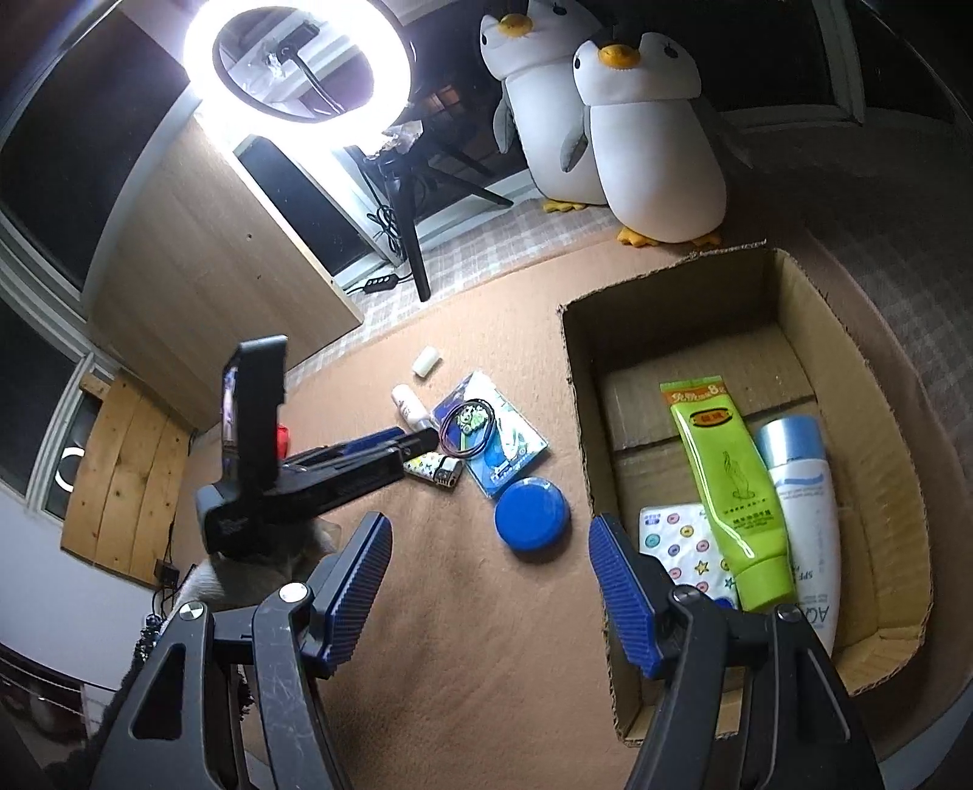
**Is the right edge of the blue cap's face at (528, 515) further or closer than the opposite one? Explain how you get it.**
Normal (right, down, forward): x=-0.49, y=-0.50, z=-0.72
Result: closer

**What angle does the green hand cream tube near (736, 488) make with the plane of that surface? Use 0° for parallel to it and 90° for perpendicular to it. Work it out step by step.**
Ends: upper (686, 371); lower (770, 609)
Axis, lower to upper (right, down, forward): x=0.10, y=-0.63, z=0.77
Other normal: x=-0.49, y=-0.50, z=-0.72
Result: 17°

